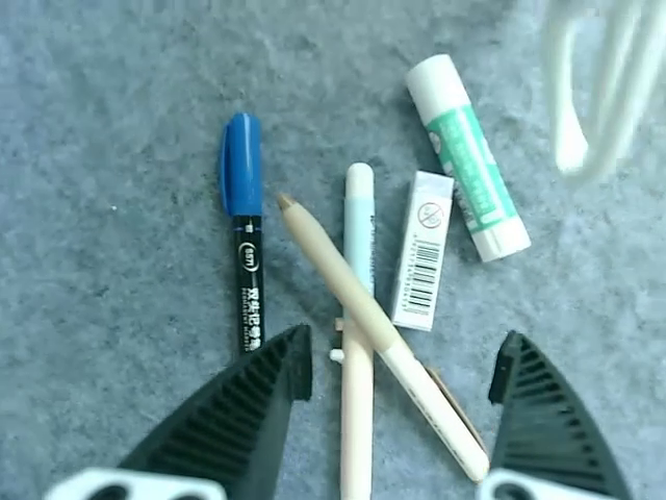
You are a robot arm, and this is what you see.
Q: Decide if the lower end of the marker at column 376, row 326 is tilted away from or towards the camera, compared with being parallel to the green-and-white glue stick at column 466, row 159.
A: Away
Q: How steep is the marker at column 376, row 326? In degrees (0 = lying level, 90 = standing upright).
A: 11°
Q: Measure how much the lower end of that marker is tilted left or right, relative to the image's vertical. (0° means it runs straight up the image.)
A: 37° right
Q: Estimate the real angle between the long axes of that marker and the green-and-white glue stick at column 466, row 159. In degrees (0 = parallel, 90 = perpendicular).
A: 19°
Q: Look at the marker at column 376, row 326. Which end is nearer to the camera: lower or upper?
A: Upper
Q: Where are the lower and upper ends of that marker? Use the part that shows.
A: column 486, row 475 and column 279, row 195
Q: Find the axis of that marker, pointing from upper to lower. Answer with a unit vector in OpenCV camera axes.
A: (0.58, 0.79, 0.17)
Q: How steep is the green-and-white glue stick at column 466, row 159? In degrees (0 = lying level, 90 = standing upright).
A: 2°
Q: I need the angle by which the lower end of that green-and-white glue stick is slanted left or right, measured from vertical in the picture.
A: 24° right
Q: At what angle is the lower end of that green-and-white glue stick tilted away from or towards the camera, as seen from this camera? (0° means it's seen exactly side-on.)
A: 8° towards
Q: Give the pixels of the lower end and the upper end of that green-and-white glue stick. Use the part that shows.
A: column 510, row 254 and column 422, row 61
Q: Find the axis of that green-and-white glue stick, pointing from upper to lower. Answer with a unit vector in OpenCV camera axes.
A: (0.39, 0.92, -0.07)
